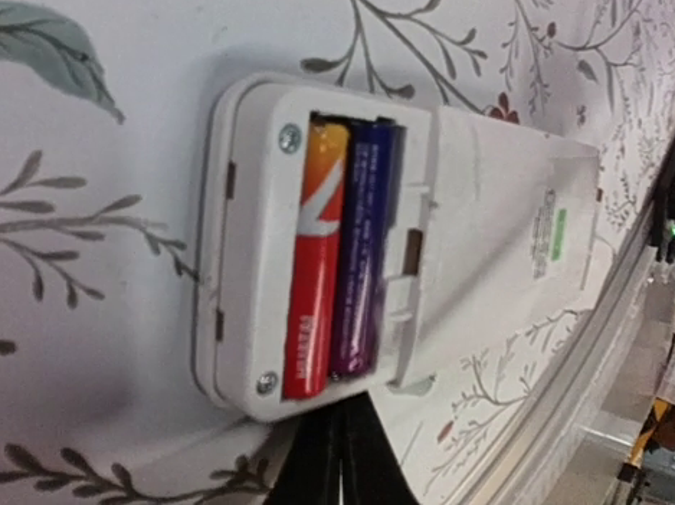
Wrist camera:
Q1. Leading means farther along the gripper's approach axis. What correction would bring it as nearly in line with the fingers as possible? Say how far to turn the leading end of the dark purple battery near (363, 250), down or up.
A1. turn it down by 66°

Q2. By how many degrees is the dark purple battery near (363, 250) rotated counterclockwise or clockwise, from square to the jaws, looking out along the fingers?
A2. clockwise by 6°

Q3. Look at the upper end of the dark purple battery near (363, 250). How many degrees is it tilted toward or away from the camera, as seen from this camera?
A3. toward the camera by 13°

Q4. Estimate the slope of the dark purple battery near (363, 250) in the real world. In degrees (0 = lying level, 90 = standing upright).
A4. 0°

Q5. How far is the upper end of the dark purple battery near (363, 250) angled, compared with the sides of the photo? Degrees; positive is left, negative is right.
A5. -6

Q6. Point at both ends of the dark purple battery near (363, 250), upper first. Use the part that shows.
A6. (375, 121) and (349, 378)

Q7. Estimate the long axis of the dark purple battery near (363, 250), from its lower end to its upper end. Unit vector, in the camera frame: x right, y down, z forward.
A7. [0.09, -0.97, -0.22]

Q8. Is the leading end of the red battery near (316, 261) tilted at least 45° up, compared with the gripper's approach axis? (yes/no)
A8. yes

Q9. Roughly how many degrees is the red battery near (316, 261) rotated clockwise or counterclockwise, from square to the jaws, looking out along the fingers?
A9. clockwise by 6°

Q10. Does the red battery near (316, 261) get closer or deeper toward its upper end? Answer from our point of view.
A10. closer

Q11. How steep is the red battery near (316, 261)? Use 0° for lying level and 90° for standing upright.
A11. 1°

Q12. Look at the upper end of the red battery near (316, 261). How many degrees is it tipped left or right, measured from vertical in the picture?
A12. right by 5°

